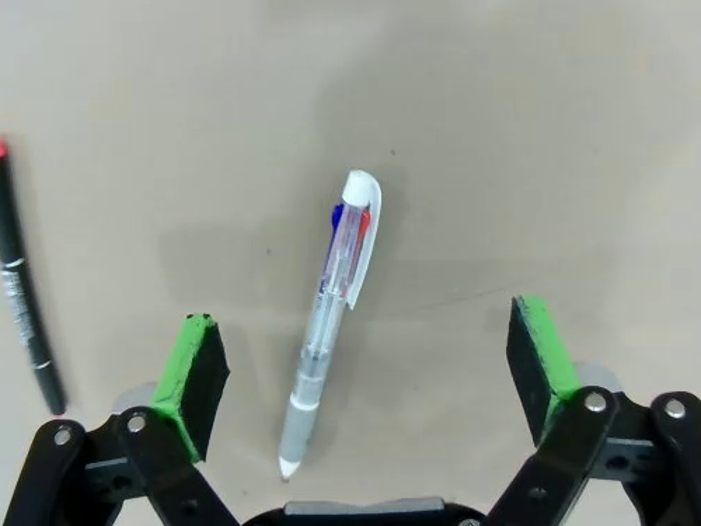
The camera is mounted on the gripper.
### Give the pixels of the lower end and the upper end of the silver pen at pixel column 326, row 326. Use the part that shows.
column 281, row 478 and column 370, row 173

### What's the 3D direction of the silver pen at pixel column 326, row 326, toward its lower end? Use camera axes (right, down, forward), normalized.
x=-0.25, y=0.84, z=0.49

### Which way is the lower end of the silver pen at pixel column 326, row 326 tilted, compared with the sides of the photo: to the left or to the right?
Left.

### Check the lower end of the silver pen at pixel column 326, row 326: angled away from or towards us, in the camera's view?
Away.

